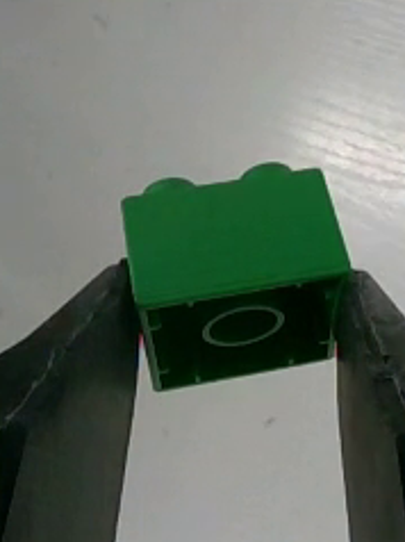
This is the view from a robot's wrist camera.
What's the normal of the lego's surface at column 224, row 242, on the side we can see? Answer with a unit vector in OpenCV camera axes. (-0.04, -0.47, -0.88)
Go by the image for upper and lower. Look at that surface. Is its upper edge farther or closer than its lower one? Farther
